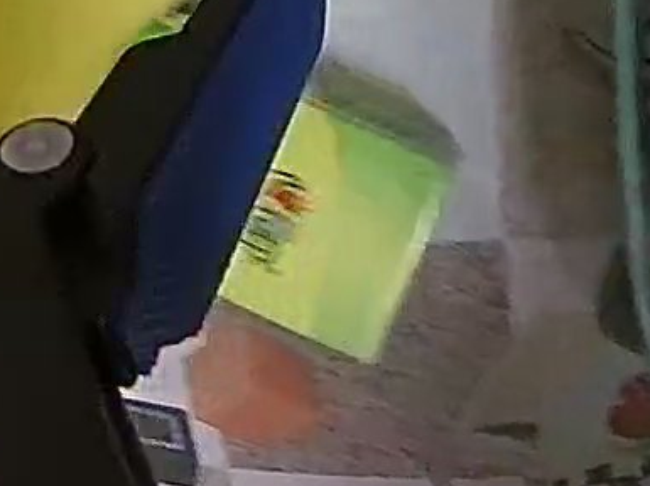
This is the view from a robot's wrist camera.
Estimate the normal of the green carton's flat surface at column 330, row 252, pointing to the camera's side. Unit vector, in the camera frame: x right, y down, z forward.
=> x=-0.13, y=0.35, z=-0.93
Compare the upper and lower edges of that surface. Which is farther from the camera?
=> The lower edge
